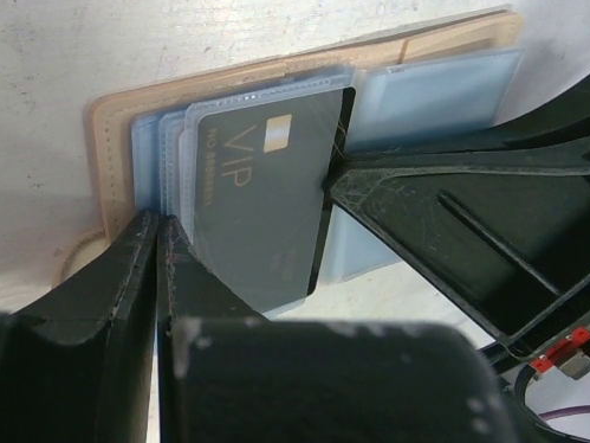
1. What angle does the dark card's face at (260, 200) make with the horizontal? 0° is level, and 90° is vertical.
3°.
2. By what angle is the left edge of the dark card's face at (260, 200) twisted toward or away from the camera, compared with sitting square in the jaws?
27° toward.
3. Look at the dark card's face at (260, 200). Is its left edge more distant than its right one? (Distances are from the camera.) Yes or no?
No.
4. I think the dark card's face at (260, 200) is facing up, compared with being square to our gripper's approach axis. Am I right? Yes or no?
Yes.
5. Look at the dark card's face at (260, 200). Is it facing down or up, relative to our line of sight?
Down.
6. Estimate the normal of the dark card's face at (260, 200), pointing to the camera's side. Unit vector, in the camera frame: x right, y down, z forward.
(0.59, 0.54, -0.59)
